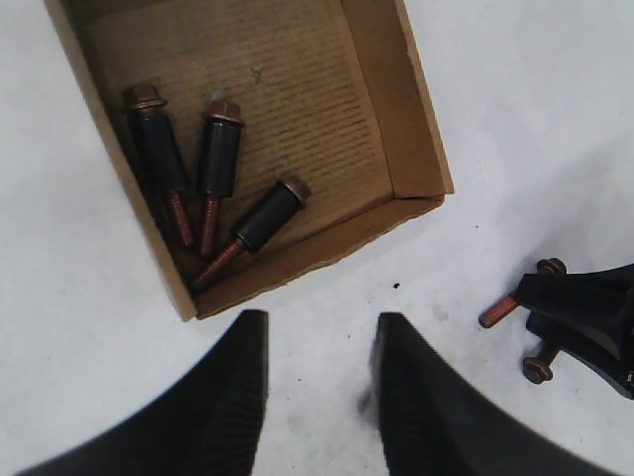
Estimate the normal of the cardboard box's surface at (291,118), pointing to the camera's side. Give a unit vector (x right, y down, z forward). [0.45, 0.04, -0.89]
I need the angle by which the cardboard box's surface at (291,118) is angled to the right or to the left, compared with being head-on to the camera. To the right by 24 degrees
